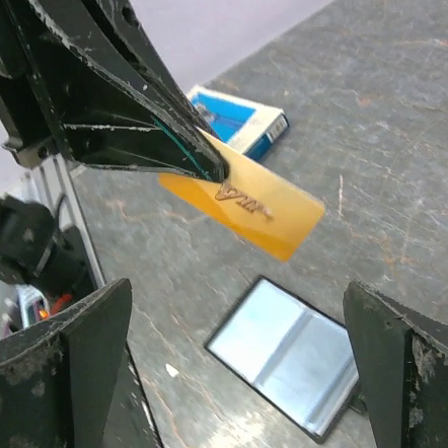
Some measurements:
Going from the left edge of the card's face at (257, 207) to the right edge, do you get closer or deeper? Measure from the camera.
Closer
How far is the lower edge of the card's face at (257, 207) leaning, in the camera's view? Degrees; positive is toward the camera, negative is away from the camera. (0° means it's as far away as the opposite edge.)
-38
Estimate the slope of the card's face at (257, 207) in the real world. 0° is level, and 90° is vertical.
71 deg
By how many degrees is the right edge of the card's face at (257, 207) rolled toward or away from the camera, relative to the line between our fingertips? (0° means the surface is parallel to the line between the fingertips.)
27 deg toward the camera
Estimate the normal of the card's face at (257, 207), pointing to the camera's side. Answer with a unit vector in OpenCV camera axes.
[-0.47, 0.59, -0.65]
